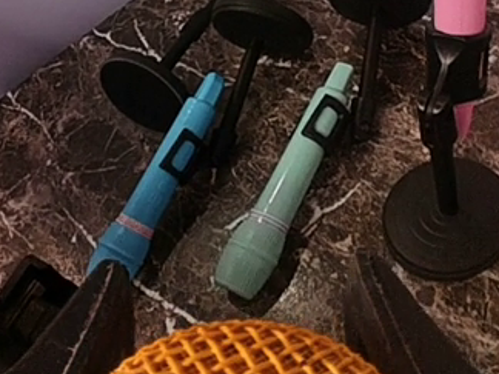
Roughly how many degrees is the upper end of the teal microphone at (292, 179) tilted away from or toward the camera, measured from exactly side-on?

17° away from the camera

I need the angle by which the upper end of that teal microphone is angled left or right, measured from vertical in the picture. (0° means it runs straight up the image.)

27° right

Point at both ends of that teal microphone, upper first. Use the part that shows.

(347, 64) and (232, 292)

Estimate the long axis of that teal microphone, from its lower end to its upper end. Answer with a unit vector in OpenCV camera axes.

[0.46, -0.86, 0.22]

